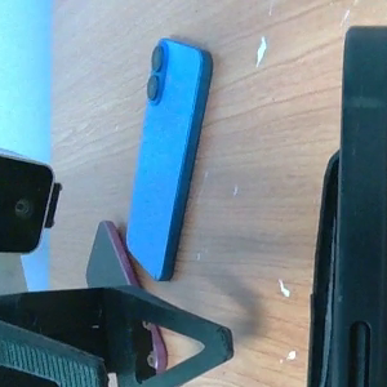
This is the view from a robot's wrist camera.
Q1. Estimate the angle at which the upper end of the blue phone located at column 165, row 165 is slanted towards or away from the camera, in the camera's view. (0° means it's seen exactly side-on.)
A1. 10 degrees towards.

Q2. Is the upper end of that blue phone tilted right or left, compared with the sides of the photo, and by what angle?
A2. 10 degrees right.

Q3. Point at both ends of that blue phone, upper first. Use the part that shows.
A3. column 186, row 43 and column 146, row 278

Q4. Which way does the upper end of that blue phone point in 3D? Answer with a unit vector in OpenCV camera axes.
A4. [0.20, -0.96, -0.21]

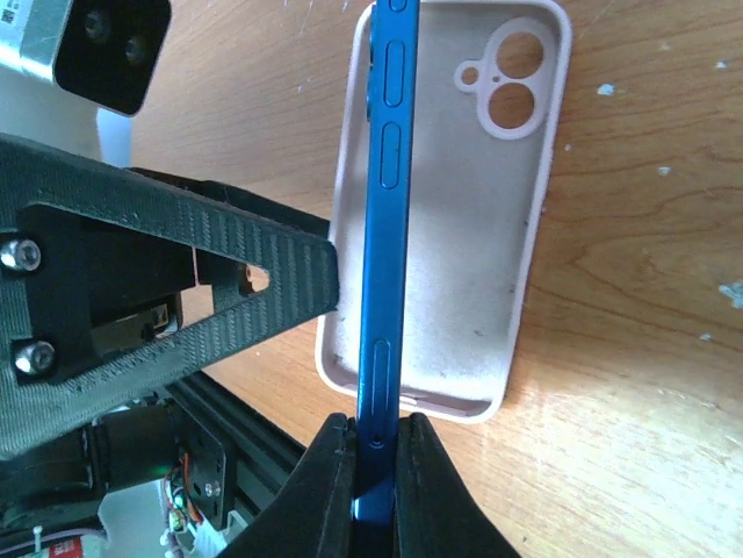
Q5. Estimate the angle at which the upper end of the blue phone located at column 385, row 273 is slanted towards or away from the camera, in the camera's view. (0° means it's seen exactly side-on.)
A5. 1 degree towards.

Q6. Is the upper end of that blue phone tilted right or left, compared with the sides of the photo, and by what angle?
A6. 3 degrees right.

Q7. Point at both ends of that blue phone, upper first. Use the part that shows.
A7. column 397, row 0 and column 373, row 543

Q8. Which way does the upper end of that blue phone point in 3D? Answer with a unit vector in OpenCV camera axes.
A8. [0.04, -1.00, -0.03]

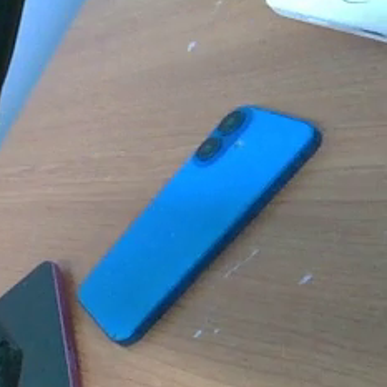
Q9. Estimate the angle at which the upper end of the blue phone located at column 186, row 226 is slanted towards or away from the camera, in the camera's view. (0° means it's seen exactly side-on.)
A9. 2 degrees away.

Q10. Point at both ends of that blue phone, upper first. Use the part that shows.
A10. column 291, row 110 and column 96, row 326

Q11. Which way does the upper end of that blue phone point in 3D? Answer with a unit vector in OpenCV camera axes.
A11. [0.62, -0.78, 0.07]

